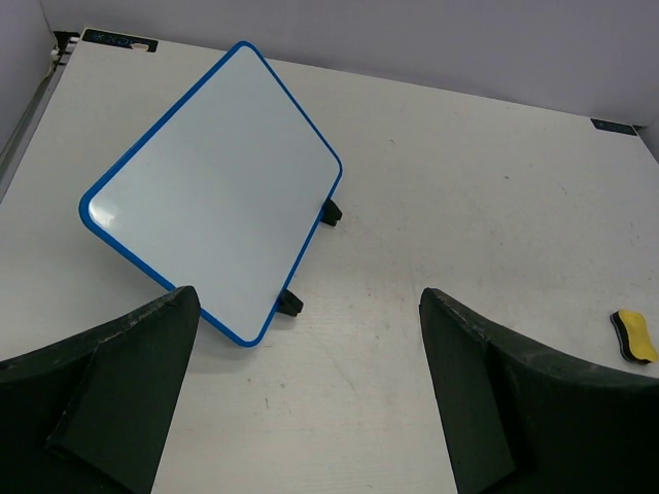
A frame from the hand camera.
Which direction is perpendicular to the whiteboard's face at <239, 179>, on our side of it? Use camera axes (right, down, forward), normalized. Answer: (0.71, -0.07, -0.70)
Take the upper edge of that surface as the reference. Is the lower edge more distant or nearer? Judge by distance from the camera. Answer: nearer
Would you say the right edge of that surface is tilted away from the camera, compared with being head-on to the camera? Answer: yes
